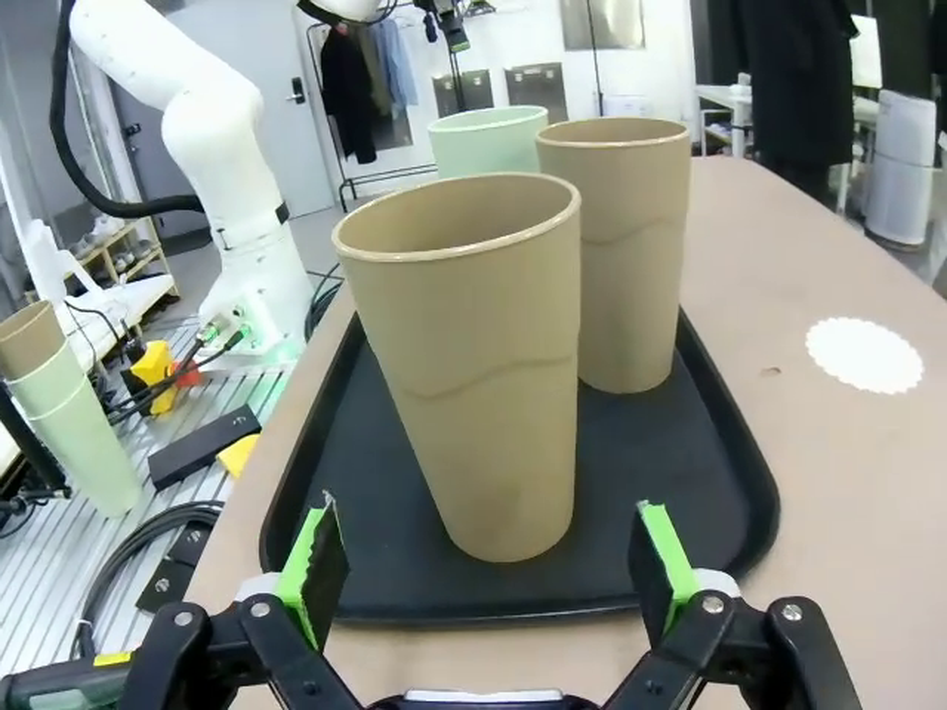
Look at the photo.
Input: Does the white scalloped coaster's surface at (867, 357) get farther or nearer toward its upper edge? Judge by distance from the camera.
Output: farther
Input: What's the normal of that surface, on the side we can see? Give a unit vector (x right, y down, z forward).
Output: (-0.14, -0.83, -0.54)
